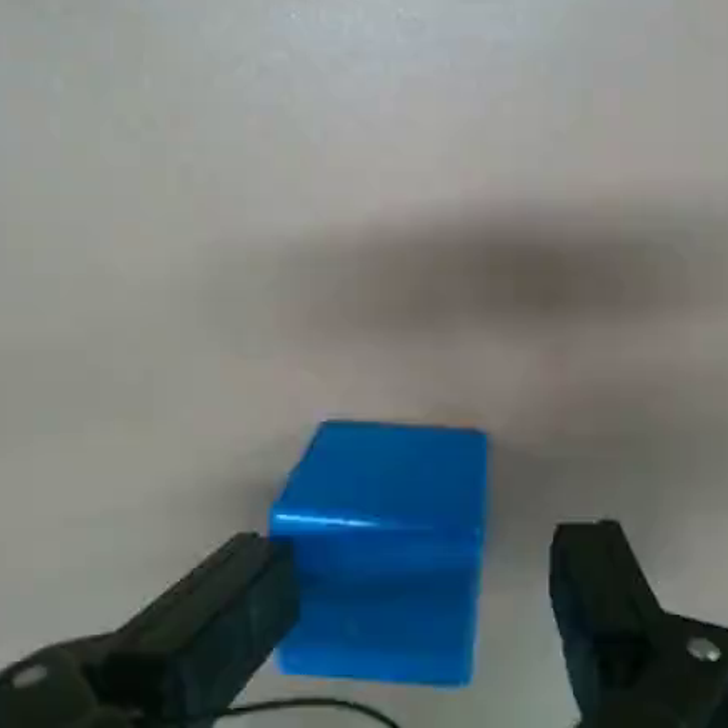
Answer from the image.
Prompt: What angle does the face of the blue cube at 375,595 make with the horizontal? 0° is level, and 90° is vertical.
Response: 0°

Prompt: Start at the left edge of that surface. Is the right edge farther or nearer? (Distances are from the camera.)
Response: nearer

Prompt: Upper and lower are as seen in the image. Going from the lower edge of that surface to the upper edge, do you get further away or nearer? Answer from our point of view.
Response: nearer

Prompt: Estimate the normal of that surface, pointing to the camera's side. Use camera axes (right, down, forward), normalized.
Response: (-0.18, 0.37, -0.91)

